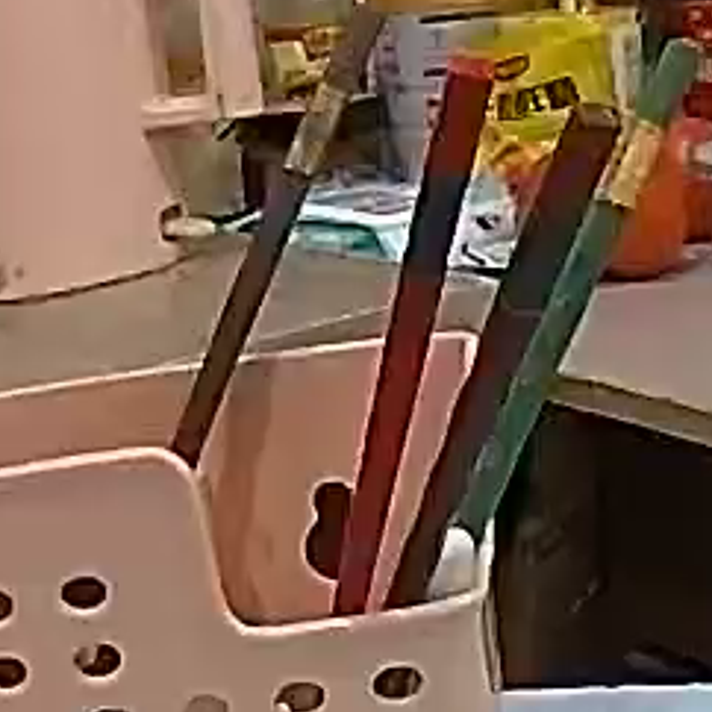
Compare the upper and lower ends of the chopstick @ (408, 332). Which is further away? Lower
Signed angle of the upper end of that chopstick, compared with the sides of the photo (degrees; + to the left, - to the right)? -13
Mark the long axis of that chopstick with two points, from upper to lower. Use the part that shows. (476, 55) and (347, 613)
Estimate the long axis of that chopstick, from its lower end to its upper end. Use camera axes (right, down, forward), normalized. x=0.15, y=-0.78, z=-0.61
